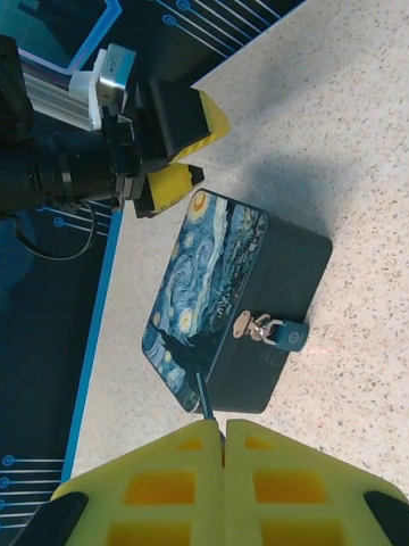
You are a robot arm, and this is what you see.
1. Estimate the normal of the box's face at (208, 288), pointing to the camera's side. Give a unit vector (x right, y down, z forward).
[-0.82, -0.21, -0.53]
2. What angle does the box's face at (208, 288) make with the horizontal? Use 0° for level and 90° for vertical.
1 degree
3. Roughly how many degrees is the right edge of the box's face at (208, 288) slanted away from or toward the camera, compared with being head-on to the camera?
56 degrees toward
